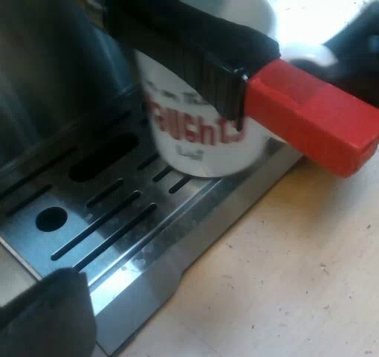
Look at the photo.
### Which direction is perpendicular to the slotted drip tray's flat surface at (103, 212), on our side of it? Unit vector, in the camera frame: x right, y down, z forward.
x=-0.05, y=-0.63, z=-0.78

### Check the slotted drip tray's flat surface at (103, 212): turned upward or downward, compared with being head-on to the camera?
Up.

